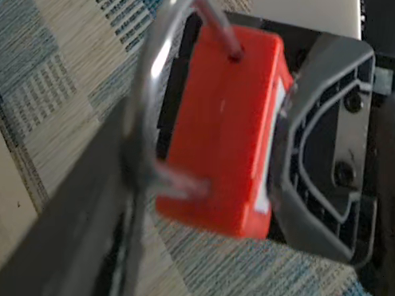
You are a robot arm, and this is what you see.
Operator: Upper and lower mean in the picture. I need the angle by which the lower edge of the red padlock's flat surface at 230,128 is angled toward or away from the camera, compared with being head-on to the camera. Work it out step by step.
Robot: Normal (right, down, forward): (-0.16, -0.10, -0.98)
Result: toward by 7 deg
